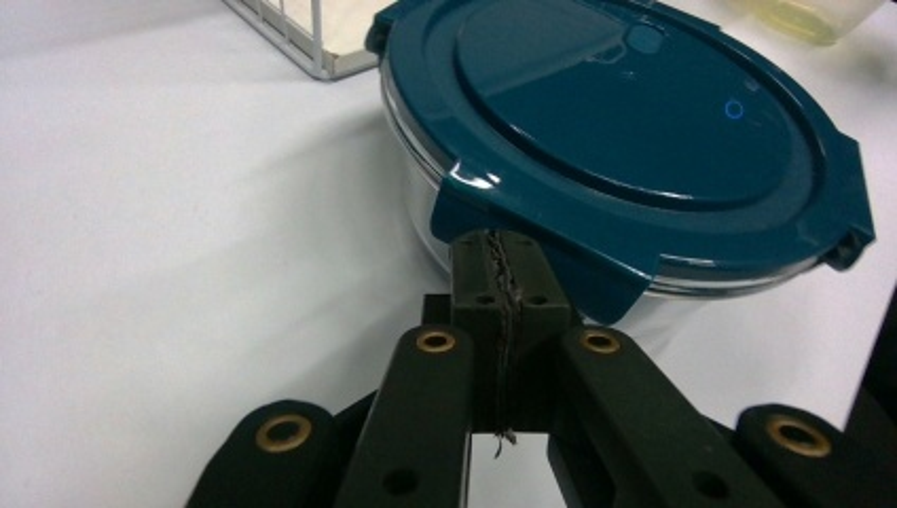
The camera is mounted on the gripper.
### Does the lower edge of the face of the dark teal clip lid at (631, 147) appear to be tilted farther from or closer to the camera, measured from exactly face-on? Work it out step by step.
Normal (right, down, forward): [0.15, -0.56, -0.82]
Result: closer

